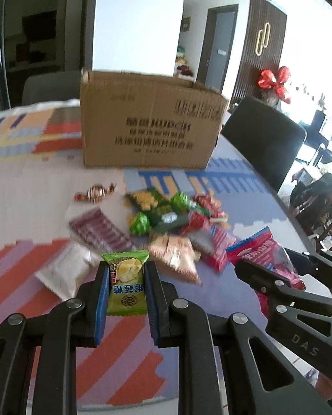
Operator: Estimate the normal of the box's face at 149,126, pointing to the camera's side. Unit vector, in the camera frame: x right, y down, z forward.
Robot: x=0.22, y=0.74, z=-0.63
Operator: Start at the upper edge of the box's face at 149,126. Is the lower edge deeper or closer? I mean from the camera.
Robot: Deeper.
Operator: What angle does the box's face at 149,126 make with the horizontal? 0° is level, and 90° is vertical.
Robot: 88 degrees.
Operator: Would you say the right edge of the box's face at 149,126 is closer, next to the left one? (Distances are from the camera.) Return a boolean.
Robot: False
